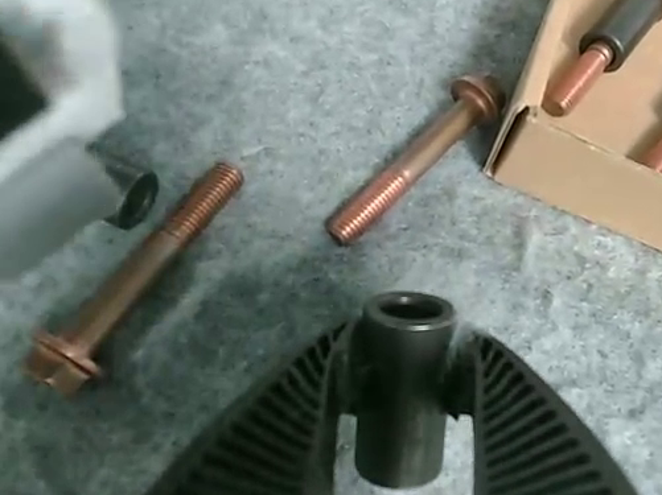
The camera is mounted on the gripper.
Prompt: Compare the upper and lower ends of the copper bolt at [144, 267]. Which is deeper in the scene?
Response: Upper

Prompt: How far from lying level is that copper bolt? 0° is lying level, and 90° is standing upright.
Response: 2 deg

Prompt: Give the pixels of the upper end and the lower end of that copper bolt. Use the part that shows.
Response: [234, 166] and [42, 383]

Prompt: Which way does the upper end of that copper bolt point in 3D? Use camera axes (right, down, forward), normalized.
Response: x=0.53, y=-0.76, z=0.37

